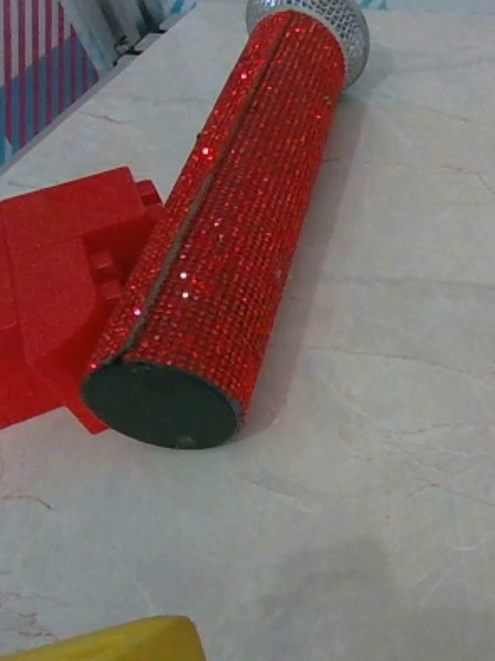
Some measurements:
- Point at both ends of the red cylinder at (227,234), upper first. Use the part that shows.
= (306,14) and (155,444)
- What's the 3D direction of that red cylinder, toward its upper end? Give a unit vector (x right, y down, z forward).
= [0.21, -0.75, 0.63]
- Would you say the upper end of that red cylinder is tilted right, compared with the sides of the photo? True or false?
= true
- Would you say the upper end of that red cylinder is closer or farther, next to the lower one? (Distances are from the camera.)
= farther
